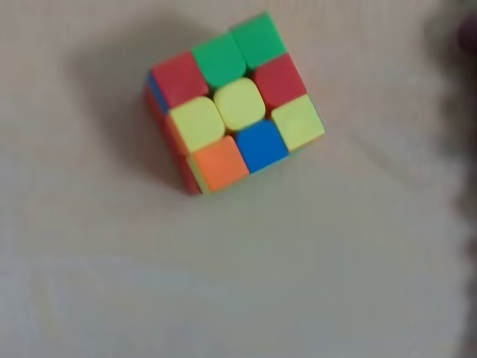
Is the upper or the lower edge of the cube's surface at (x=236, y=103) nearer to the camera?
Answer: lower
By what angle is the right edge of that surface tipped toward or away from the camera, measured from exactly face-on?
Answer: away by 11°
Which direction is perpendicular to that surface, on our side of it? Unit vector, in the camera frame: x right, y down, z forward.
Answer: [0.19, -0.08, -0.98]
